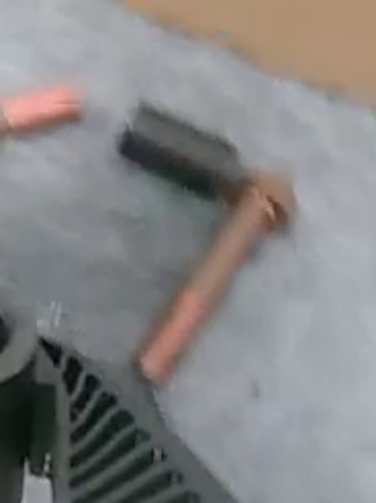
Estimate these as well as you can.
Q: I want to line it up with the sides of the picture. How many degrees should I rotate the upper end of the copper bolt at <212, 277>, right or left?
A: Turn it 34° left.
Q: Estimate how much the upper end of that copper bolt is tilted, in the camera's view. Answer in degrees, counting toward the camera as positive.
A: -28
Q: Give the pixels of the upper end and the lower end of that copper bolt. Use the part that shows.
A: <280, 176> and <145, 377>
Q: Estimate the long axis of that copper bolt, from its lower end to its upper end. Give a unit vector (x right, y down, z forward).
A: x=0.50, y=-0.73, z=0.47
